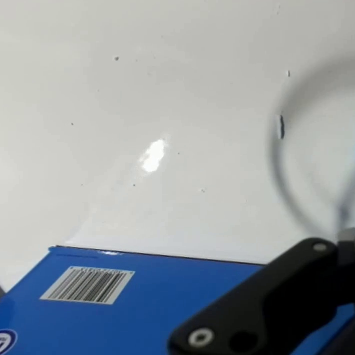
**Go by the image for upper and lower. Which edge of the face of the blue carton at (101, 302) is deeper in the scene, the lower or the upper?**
the upper edge

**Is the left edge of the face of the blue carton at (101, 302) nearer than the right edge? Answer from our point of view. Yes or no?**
no

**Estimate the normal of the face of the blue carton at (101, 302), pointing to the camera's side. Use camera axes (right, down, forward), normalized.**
[-0.08, -0.89, -0.45]

